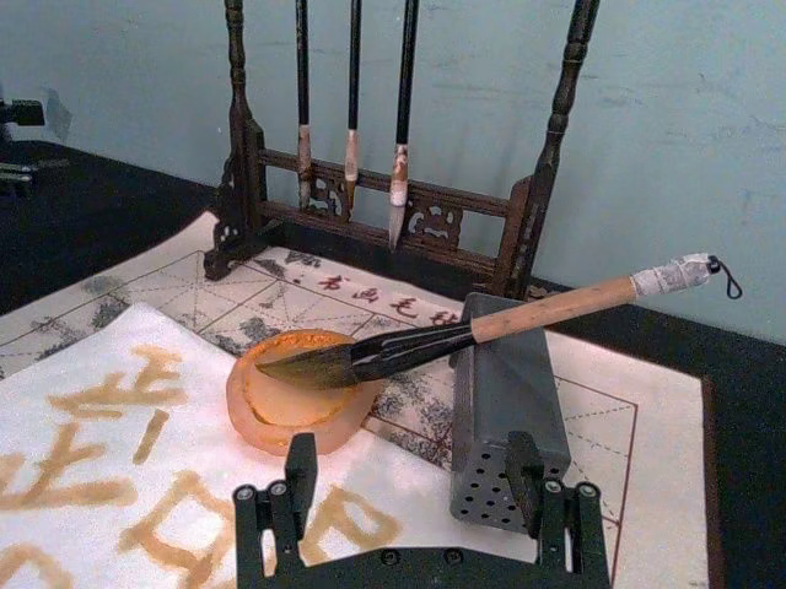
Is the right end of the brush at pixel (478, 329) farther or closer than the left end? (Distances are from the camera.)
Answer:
closer
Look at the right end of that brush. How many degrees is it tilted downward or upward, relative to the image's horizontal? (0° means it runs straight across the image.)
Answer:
up by 15°
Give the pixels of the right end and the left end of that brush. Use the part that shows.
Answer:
(726, 262) and (261, 387)
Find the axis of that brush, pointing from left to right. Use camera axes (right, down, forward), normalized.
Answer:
(0.88, -0.28, -0.38)
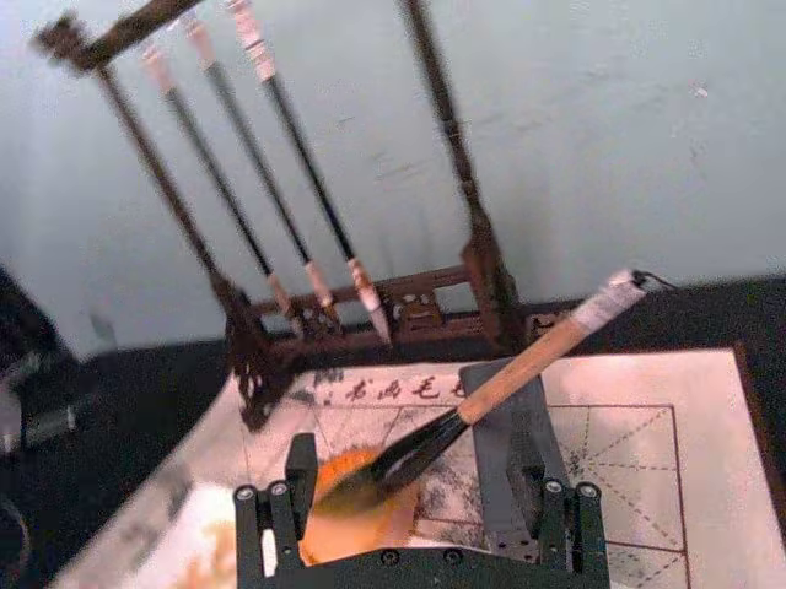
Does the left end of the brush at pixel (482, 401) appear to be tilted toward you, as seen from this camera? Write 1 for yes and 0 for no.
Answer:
0
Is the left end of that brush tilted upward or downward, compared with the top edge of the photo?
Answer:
down
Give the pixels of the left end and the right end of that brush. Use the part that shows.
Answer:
(322, 525) and (644, 274)
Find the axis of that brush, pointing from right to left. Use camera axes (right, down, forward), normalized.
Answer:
(-0.62, 0.65, 0.44)
